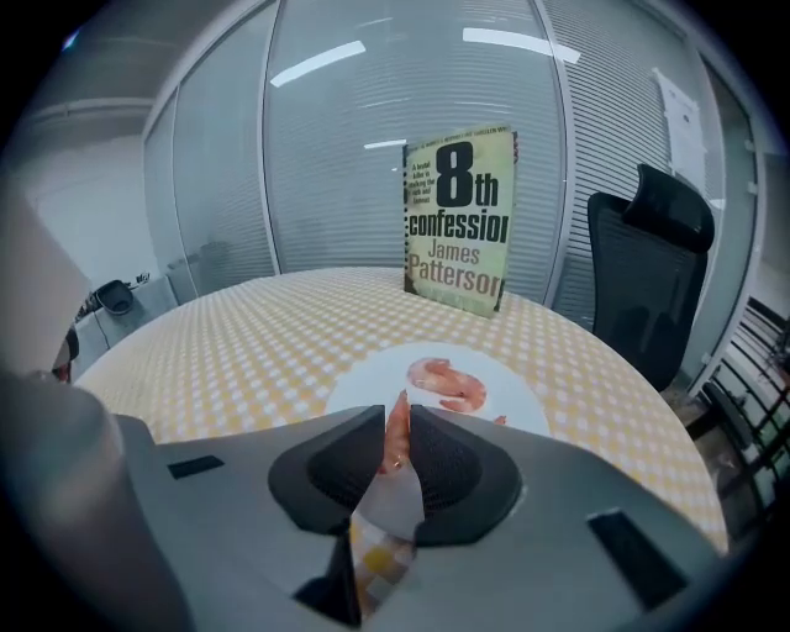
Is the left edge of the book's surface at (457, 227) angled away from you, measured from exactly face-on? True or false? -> True.
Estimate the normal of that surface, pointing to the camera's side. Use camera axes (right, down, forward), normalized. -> [-0.71, 0.33, -0.62]
